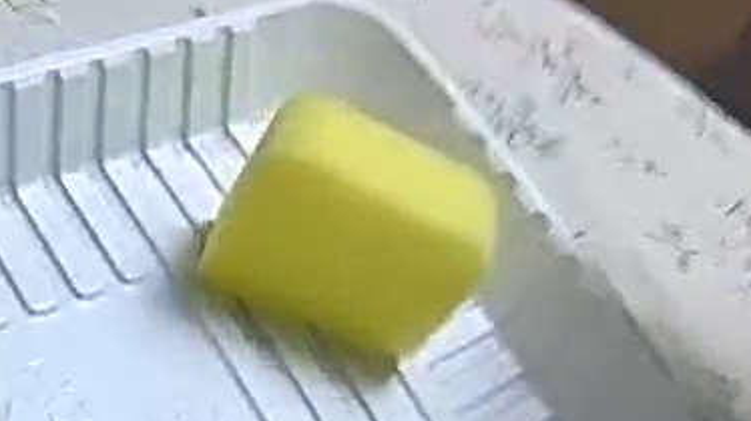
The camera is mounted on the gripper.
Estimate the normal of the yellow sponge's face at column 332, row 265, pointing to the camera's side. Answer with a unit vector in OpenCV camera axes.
x=-0.07, y=0.60, z=-0.79
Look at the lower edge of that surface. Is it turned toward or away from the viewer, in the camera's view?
Away from the viewer
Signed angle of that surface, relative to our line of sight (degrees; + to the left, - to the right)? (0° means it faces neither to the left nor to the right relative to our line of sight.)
8
